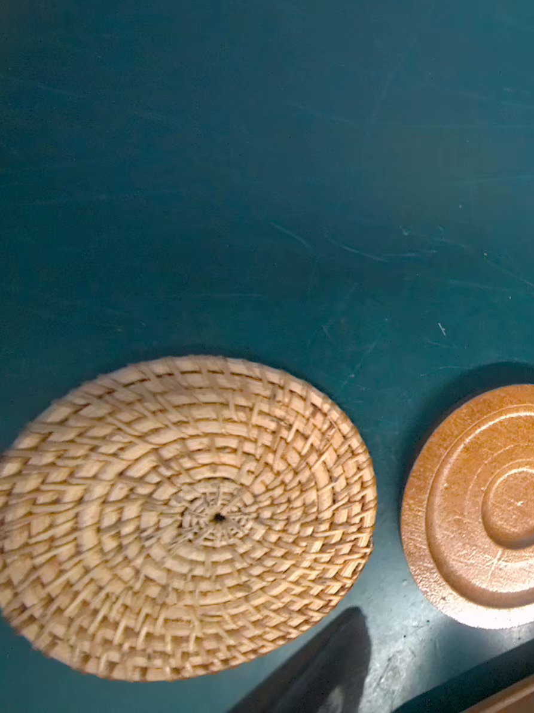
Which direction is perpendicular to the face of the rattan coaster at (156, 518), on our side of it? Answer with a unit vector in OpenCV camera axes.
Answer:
(-0.20, 0.05, -0.98)
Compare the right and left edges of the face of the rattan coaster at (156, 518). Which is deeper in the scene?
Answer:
The left edge.
